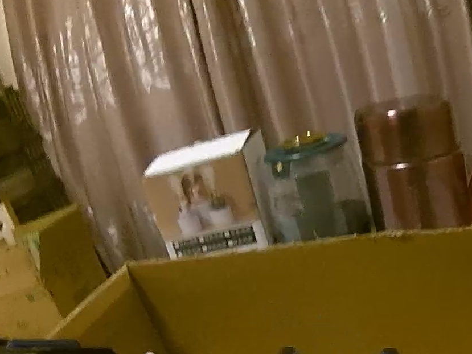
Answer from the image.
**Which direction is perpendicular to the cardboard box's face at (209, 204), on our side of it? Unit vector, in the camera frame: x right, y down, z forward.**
x=-0.22, y=0.27, z=-0.94

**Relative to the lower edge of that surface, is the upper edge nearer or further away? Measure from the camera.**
nearer

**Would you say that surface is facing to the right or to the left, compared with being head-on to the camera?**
to the left

